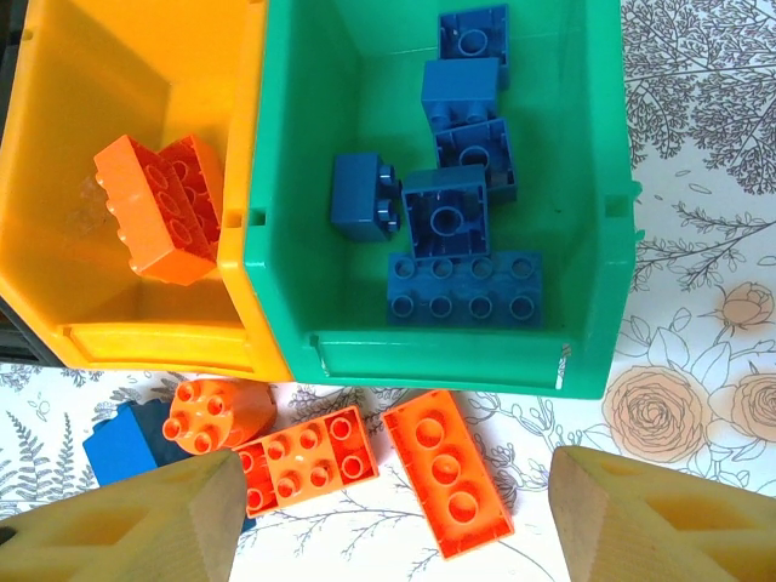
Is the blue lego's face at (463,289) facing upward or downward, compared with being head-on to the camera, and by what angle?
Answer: 9 degrees up
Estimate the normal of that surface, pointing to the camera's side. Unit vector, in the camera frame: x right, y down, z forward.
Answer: x=-0.24, y=-0.15, z=-0.96
